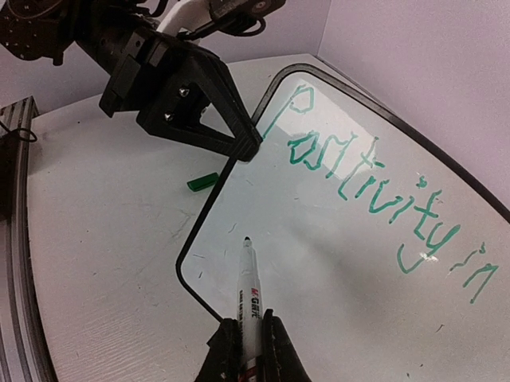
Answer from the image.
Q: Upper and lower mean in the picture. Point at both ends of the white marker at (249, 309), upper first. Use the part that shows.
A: (247, 237) and (252, 381)
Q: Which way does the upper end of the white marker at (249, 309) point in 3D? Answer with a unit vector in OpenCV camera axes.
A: (-0.04, -0.31, 0.95)
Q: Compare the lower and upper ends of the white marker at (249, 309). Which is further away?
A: upper
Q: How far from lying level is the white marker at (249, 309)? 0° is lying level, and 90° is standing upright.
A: 33 degrees
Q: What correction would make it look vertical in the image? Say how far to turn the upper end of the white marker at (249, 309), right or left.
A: turn it right by 2 degrees
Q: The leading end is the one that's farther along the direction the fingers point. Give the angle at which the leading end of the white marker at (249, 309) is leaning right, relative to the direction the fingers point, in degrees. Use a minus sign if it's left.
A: -1
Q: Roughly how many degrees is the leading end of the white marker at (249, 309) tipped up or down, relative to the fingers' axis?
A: down by 8 degrees
